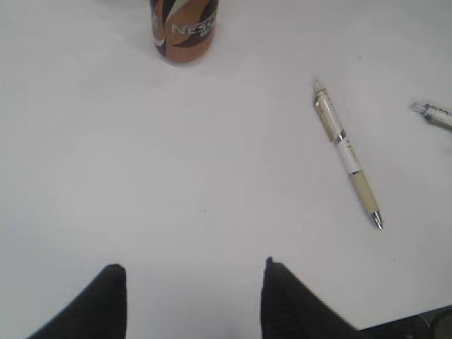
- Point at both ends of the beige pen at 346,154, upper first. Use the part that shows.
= 312,81 and 382,228
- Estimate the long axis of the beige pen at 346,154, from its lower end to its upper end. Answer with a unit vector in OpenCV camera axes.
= [-0.38, -0.91, 0.16]
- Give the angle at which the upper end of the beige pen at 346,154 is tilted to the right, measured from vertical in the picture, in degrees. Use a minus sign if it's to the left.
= -25
